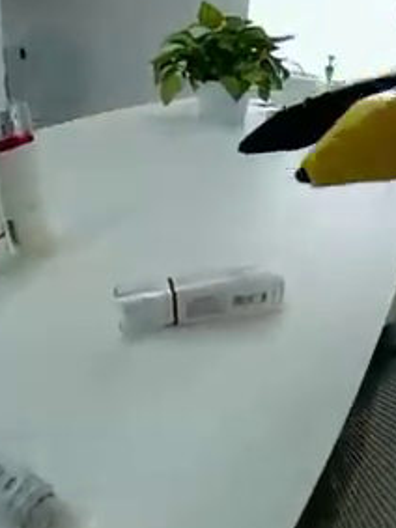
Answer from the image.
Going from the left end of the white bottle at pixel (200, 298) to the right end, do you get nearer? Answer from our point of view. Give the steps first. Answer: Ends: right (283, 284); left (118, 315)
Axis, left to right (right, down, forward): [0.97, -0.16, 0.19]
Result: No.
